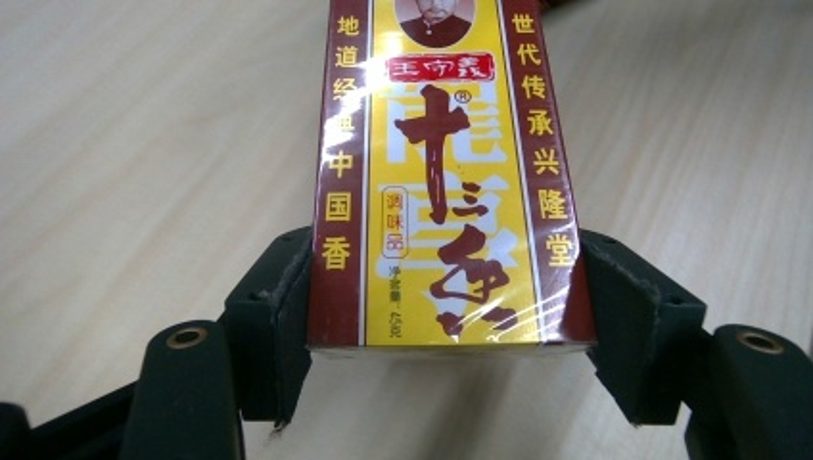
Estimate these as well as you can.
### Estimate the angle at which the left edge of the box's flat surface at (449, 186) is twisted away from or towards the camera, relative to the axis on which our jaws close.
2° away from the camera.

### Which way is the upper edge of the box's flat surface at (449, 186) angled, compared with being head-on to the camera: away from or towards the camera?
Away from the camera.

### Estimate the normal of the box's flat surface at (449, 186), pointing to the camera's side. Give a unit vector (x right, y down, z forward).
(-0.04, -0.32, -0.95)

